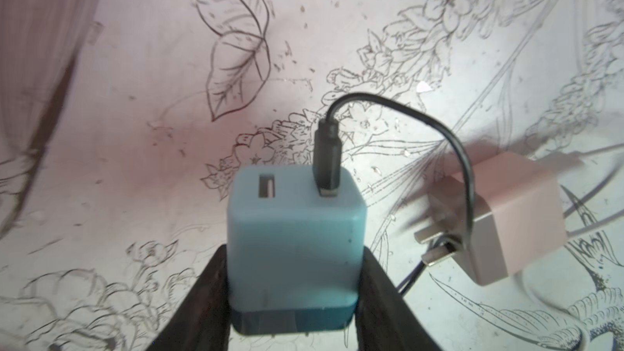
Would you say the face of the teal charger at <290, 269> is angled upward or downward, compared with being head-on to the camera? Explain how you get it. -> Normal (right, down, forward): [0.13, 0.48, -0.87]
Result: Downward
